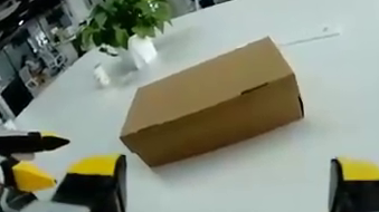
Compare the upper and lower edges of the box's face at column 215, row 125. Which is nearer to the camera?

the upper edge

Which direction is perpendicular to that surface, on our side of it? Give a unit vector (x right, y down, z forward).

x=-0.04, y=0.63, z=-0.78

